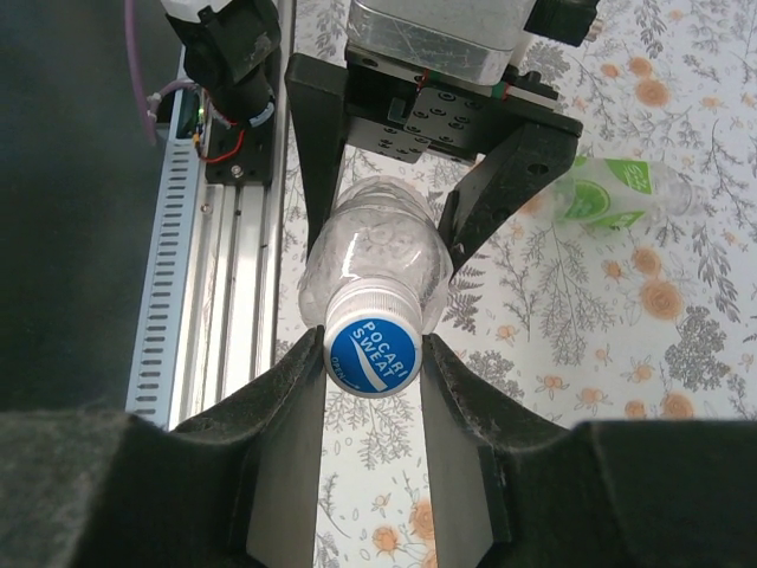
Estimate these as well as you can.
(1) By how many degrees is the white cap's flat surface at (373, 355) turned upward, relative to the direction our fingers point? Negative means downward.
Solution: 33
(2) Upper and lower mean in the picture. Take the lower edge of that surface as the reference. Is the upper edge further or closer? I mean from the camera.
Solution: closer
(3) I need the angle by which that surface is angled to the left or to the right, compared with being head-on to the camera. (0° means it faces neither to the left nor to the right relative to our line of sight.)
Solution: 1 deg to the right
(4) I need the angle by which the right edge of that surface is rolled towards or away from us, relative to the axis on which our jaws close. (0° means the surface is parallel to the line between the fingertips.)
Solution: 2 deg away from us
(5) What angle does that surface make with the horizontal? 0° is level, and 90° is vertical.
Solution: 37 deg
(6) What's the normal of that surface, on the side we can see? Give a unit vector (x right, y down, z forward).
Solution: (0.03, 0.29, -0.96)
